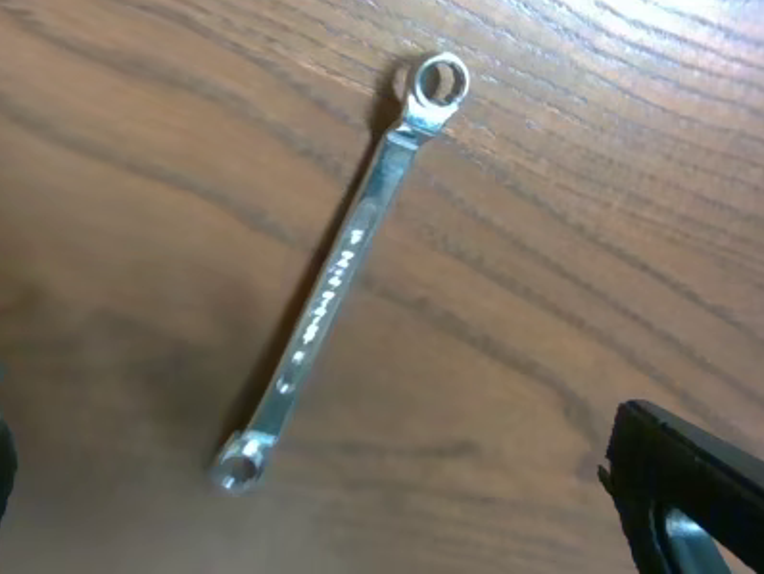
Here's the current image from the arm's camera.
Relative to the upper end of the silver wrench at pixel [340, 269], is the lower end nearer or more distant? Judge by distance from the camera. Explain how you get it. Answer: Ends: lower [231, 492]; upper [446, 52]
Axis, upper to lower (right, down, forward): [-0.43, 0.83, 0.34]
Result: more distant
